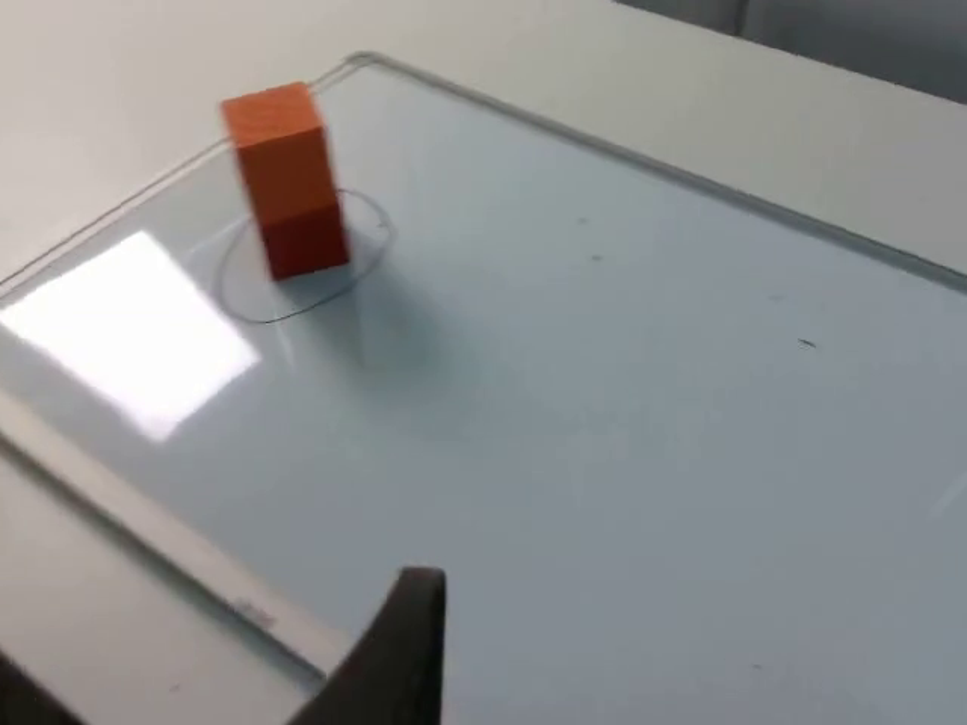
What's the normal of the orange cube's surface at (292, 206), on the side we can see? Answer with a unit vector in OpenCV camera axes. [0.35, 0.73, -0.59]
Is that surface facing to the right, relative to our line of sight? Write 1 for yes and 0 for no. 1
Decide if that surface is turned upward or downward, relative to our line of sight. downward
